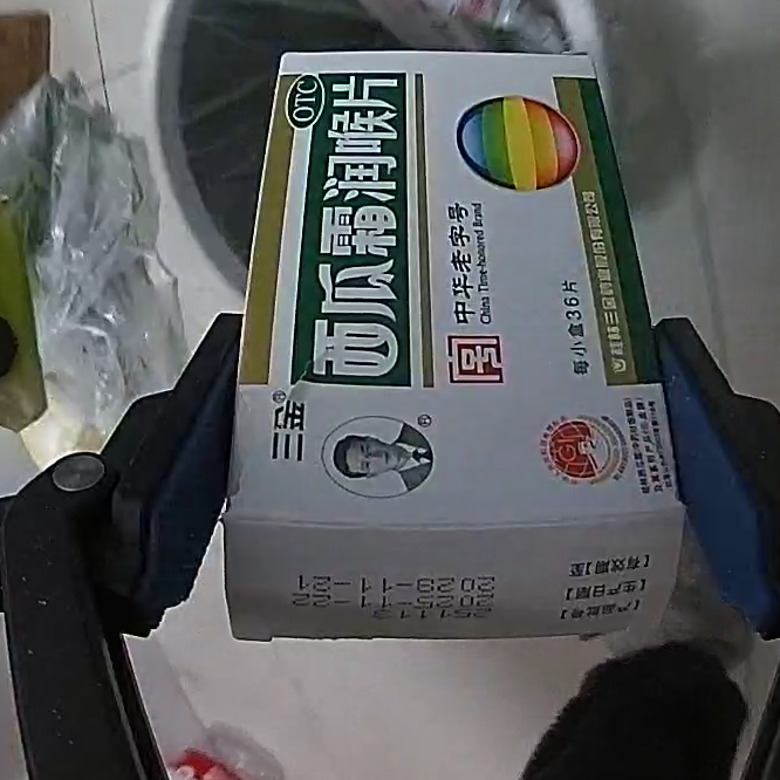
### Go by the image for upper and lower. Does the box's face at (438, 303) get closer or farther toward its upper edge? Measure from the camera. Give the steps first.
Normal (right, down, forward): (0.02, -0.42, -0.91)
Result: Farther.

